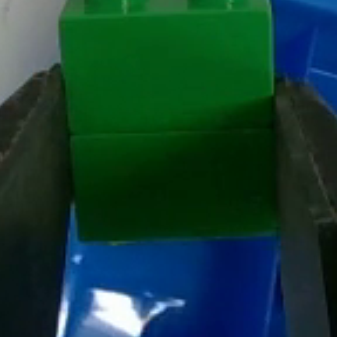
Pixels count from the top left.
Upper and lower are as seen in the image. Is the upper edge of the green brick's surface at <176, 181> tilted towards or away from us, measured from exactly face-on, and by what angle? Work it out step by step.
Normal (right, down, forward): x=0.00, y=0.46, z=-0.89
Result: 28 degrees towards
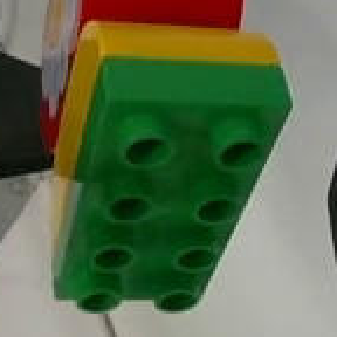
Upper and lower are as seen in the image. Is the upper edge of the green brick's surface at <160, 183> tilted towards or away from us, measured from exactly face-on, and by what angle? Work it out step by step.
Normal (right, down, forward): x=0.09, y=0.74, z=-0.67
Result: 49 degrees towards
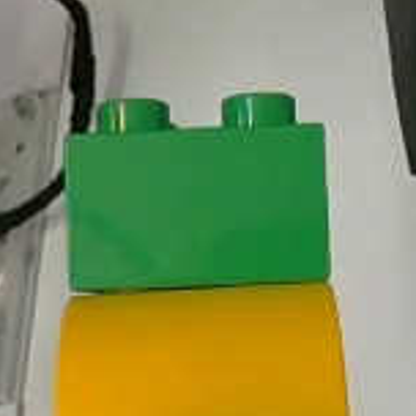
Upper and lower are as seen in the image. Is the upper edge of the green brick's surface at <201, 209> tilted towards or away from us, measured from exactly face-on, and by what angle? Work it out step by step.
Normal (right, down, forward): x=-0.05, y=-0.10, z=-0.99
Result: 6 degrees away
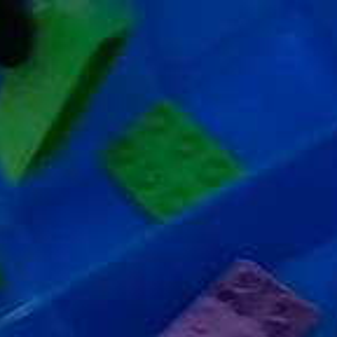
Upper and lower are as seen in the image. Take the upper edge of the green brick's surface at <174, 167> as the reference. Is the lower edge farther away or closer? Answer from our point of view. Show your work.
Normal (right, down, forward): x=-0.27, y=-0.57, z=-0.77
Result: closer
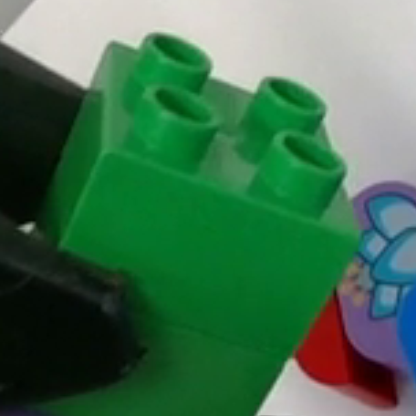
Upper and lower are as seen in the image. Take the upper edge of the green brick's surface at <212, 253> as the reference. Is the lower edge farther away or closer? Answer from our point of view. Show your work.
Normal (right, down, forward): x=0.06, y=0.49, z=-0.87
Result: farther away
